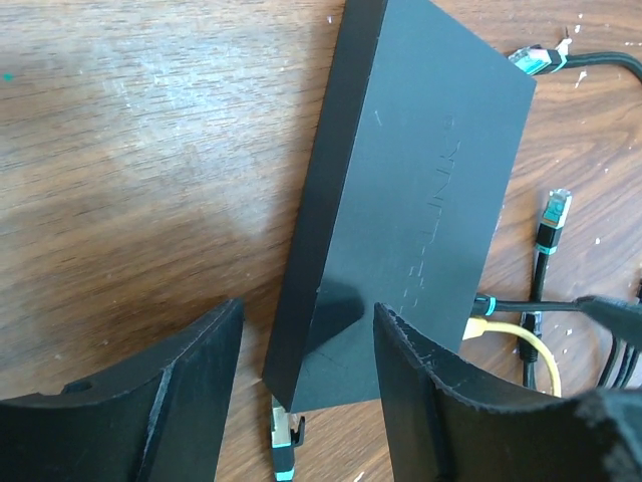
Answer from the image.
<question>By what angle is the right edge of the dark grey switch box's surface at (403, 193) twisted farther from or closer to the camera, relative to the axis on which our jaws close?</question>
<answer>farther from the camera by 33 degrees</answer>
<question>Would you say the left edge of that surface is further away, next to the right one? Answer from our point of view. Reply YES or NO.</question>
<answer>NO</answer>
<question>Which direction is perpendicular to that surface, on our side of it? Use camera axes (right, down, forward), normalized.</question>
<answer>[0.54, 0.24, -0.81]</answer>
